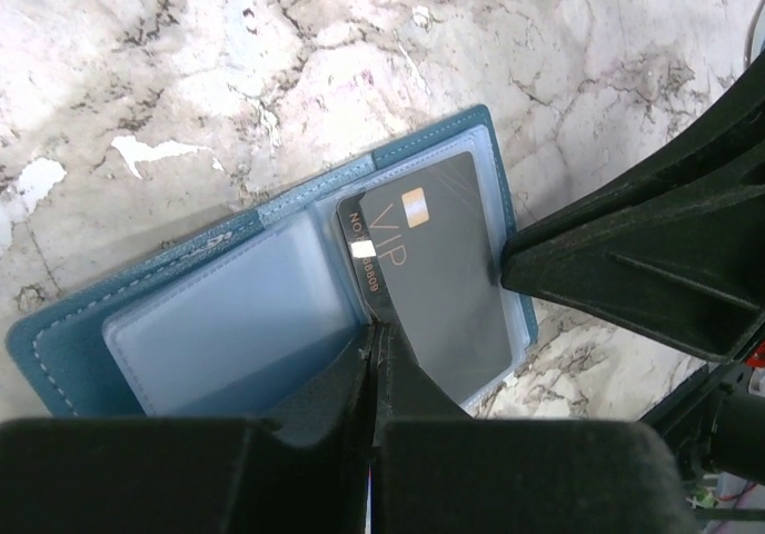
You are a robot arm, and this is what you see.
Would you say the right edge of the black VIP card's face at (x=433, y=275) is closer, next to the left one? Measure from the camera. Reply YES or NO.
NO

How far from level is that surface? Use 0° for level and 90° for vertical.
2°

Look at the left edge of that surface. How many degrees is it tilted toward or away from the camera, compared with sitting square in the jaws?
40° toward

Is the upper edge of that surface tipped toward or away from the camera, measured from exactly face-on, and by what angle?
7° toward

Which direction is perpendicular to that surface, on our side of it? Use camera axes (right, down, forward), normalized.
x=0.62, y=0.07, z=-0.78

